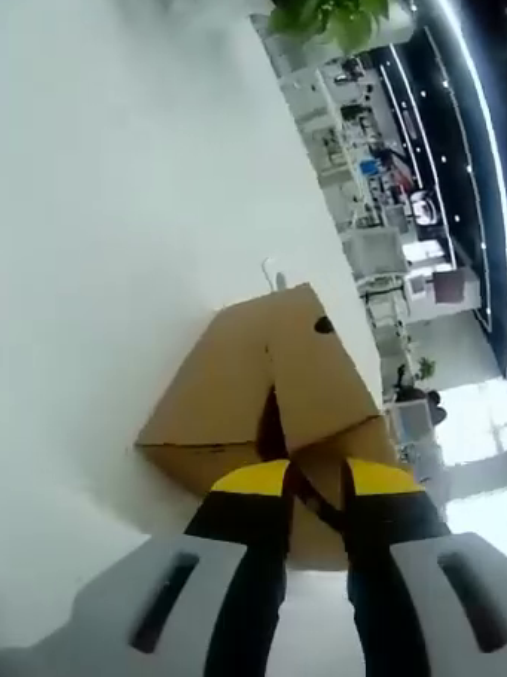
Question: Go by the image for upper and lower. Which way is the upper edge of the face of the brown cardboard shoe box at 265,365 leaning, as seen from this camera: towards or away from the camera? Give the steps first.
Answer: Normal (right, down, forward): x=-0.48, y=-0.77, z=-0.42
Result: away from the camera

